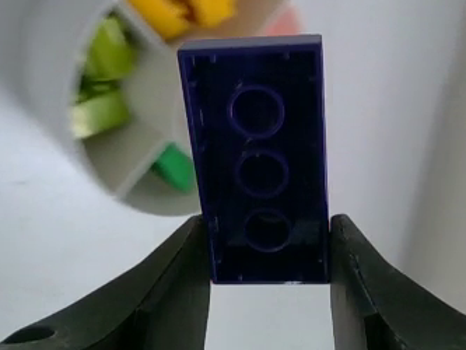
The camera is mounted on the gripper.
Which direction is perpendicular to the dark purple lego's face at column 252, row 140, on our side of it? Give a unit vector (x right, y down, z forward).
(-0.17, 0.42, -0.89)

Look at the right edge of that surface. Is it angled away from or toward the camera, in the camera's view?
toward the camera

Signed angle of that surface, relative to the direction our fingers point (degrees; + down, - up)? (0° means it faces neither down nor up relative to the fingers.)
-27

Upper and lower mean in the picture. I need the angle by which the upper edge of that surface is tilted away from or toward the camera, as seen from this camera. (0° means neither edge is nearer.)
22° toward the camera

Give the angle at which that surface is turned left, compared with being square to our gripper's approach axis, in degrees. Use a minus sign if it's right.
5

